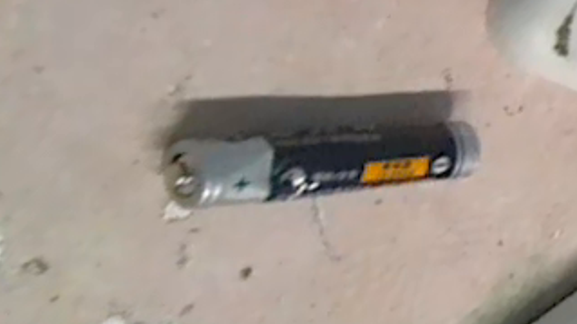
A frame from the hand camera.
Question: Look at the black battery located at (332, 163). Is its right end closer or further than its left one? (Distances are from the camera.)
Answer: Further.

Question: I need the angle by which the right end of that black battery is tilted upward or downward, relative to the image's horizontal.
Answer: 6 degrees upward.

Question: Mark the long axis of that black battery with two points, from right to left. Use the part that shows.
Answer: (478, 147) and (166, 181)

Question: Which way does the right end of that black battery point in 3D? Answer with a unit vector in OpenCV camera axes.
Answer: (0.87, -0.08, 0.49)

